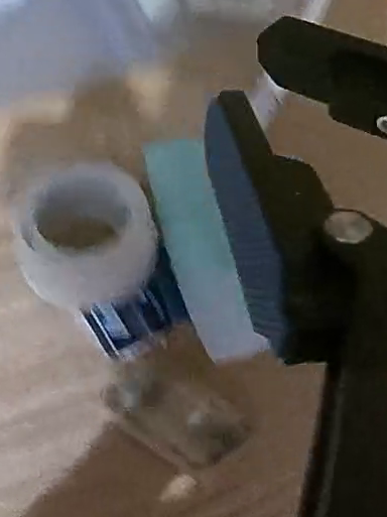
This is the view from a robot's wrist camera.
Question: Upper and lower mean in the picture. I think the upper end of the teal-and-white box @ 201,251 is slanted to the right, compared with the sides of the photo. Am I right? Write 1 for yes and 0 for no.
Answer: 0

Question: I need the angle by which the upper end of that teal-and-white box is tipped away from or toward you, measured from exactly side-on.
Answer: away from me by 15°

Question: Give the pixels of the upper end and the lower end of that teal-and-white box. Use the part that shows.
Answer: 171,137 and 229,363

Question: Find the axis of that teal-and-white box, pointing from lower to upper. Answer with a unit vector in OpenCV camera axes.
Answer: [-0.24, -0.94, 0.24]

